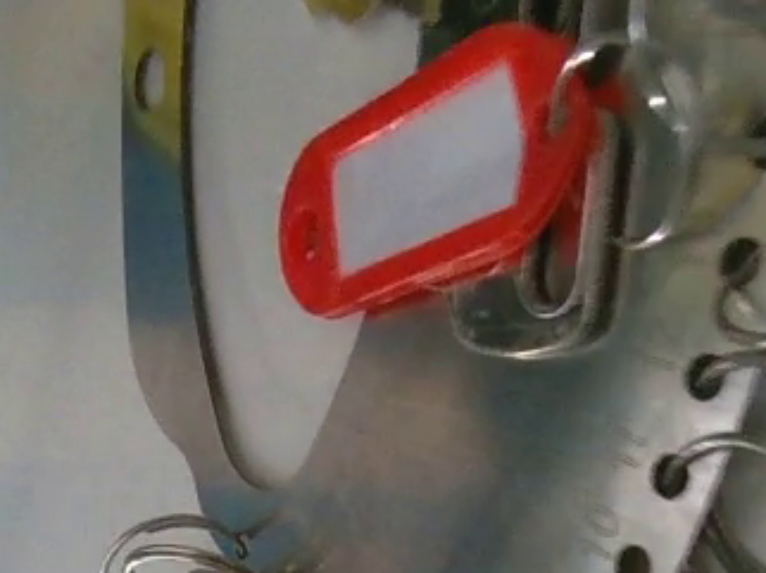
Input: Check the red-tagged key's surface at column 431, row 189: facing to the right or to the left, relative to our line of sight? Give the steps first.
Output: Normal (right, down, forward): [-0.75, -0.09, -0.65]
Result: to the left
